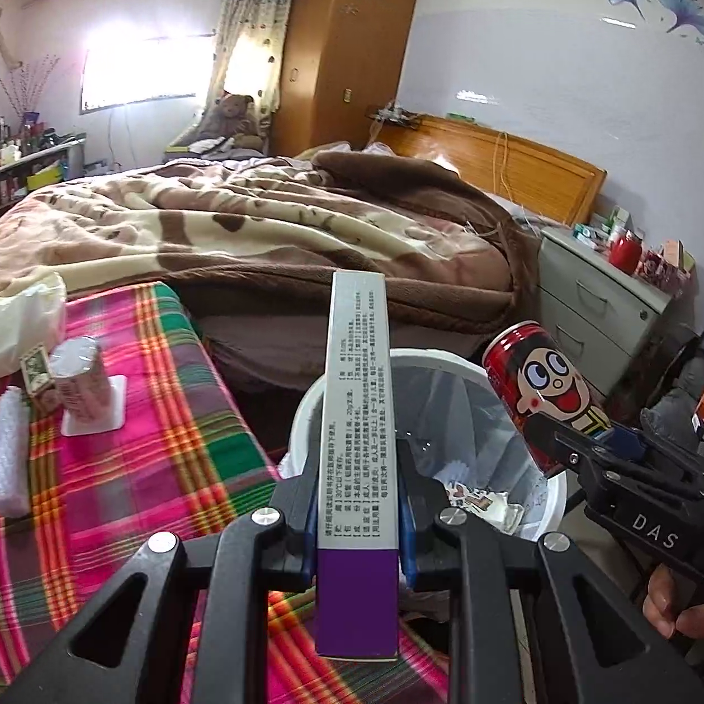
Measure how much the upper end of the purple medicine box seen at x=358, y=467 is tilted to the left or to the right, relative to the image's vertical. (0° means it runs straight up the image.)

0 degrees

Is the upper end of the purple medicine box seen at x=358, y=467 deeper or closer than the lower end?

deeper

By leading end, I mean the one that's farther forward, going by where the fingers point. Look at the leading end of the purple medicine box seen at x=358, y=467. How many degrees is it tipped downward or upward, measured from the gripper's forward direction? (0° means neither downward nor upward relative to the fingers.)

40 degrees upward

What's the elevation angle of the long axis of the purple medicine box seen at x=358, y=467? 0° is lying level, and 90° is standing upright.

15 degrees

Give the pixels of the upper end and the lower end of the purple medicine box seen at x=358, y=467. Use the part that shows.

x=357, y=270 and x=358, y=660

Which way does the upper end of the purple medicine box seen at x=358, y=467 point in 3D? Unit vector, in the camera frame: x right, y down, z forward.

[0.01, -0.80, 0.59]

